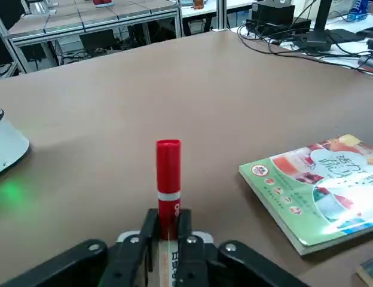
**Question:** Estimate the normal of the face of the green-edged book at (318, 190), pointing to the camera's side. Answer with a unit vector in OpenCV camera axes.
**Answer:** [-0.08, -0.81, -0.58]

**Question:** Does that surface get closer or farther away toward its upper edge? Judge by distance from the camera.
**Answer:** Farther away.

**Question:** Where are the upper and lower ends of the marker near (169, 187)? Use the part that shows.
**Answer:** (168, 139) and (169, 239)

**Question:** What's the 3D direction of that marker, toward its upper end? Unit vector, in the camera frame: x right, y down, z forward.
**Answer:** [0.01, -0.98, -0.22]

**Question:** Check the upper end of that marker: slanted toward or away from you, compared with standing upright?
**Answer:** Away.

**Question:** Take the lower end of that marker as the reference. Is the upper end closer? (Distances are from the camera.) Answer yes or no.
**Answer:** Yes.

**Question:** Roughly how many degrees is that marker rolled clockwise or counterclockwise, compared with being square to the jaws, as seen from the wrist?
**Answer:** 1° CW.

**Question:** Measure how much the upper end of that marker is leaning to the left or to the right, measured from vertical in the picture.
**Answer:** 0°.

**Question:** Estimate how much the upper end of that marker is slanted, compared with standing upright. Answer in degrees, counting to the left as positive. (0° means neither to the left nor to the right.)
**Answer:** -12

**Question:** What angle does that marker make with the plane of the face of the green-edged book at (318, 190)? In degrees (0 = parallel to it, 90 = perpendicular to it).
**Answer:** 67°.

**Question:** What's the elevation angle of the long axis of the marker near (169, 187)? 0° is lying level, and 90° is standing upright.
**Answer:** 64°.

